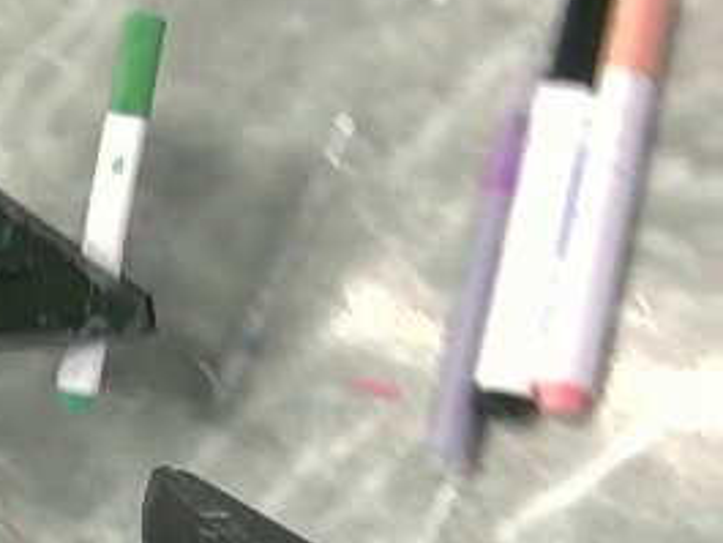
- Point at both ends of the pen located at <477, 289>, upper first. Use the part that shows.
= <513, 101> and <441, 468>
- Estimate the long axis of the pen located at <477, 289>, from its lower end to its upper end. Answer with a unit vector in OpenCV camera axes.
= x=0.17, y=-0.95, z=0.27
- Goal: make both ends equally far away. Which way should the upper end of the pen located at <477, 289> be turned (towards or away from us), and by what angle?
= turn it 16 deg towards us
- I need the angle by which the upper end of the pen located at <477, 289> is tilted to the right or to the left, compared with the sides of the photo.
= 11 deg right
